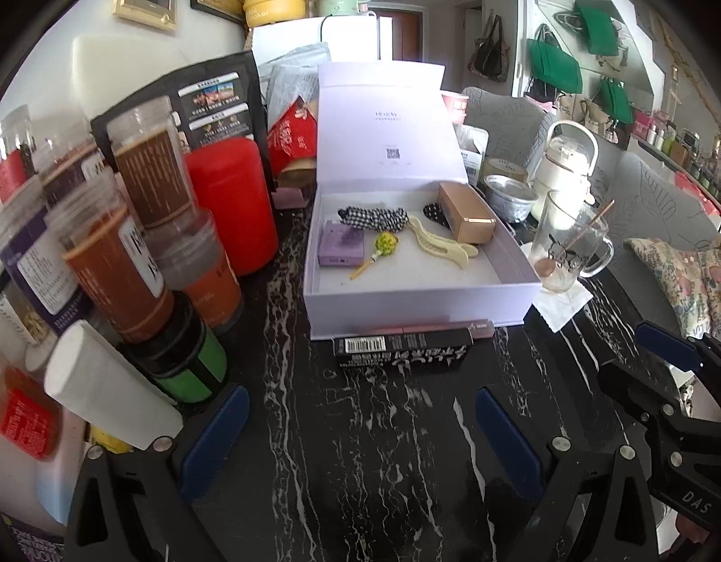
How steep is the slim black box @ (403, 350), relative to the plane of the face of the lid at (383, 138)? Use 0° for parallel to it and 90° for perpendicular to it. 3 degrees
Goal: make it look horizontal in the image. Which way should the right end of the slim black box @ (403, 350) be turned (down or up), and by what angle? turn it 3 degrees down
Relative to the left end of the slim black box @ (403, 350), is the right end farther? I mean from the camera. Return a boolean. true
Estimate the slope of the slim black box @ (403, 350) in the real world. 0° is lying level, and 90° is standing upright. 4 degrees
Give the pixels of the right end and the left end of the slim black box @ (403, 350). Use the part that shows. (473, 346) and (333, 352)
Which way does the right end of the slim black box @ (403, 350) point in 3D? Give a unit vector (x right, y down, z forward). (1.00, -0.01, 0.07)
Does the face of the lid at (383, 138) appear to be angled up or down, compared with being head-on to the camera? up
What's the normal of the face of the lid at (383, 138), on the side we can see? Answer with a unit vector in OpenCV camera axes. (0.02, -0.19, -0.98)
